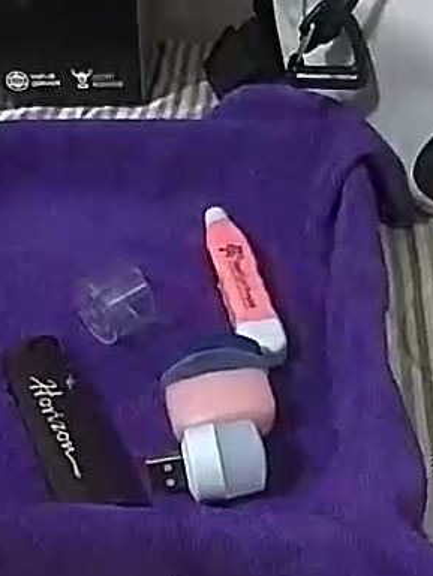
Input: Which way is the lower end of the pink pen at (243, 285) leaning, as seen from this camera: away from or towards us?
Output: towards
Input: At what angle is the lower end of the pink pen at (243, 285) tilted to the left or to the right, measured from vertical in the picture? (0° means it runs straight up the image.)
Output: right by 23°
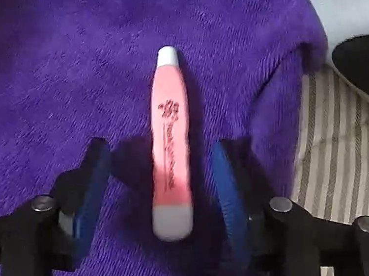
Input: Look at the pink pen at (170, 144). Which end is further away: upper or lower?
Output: upper
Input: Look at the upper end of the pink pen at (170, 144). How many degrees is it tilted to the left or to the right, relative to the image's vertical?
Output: left by 2°
